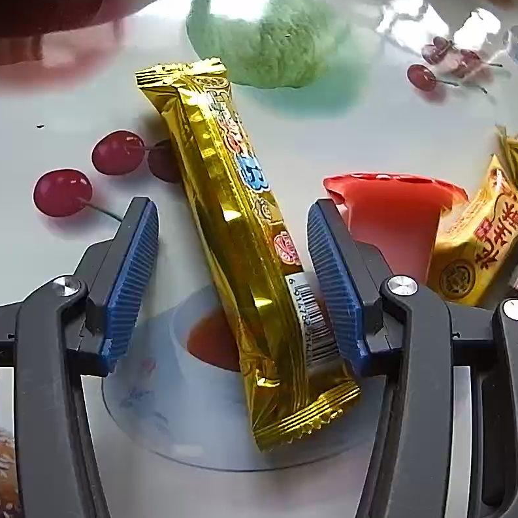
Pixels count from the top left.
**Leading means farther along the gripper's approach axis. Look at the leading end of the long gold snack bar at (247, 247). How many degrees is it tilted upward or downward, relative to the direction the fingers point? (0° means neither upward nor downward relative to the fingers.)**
Upward by 42°

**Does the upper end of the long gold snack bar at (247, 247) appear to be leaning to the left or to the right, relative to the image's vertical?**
To the left

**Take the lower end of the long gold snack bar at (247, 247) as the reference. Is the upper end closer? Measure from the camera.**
No

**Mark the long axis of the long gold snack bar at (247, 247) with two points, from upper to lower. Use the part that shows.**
(183, 56) and (315, 433)

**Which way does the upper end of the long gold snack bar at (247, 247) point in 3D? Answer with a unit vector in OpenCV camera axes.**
x=-0.33, y=-0.93, z=0.16

